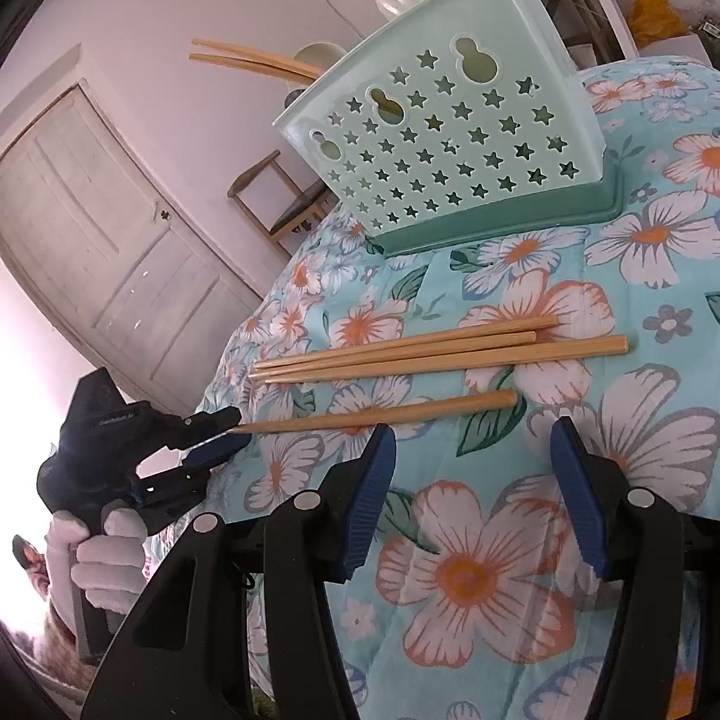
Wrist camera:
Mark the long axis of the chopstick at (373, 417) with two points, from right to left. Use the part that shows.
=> (518, 397) and (229, 429)
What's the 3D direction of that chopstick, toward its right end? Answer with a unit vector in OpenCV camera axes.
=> x=0.71, y=-0.18, z=-0.68
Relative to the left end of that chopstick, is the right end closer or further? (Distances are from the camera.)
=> Closer
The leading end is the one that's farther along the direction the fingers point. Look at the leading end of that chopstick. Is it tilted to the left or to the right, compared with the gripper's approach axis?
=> To the left
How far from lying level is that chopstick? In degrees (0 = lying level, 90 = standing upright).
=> 1°
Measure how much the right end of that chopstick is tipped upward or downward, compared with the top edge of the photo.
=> Upward by 6°
